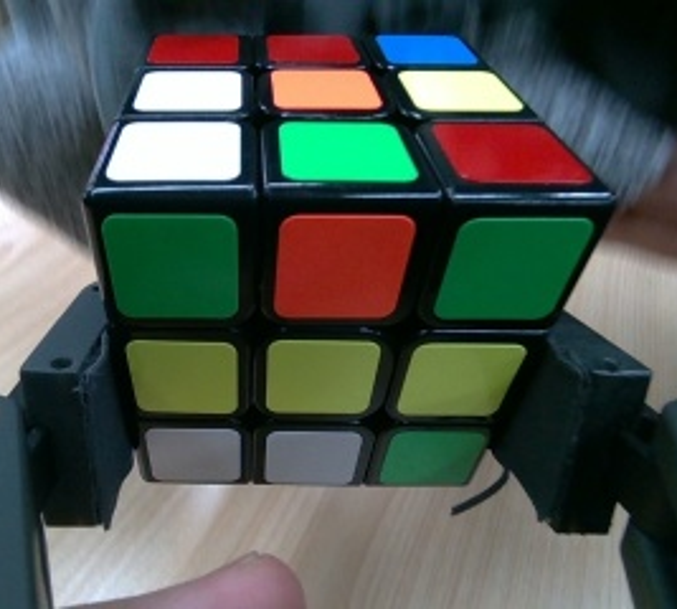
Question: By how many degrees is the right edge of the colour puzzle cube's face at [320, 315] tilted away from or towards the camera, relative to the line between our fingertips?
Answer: towards the camera by 2°

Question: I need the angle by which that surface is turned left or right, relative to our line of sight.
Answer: right by 6°

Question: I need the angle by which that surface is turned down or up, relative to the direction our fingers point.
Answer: down by 21°

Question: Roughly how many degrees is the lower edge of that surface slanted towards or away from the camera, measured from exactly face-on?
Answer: away from the camera by 39°

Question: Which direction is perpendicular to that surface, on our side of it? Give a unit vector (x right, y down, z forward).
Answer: (0.10, 0.62, -0.78)

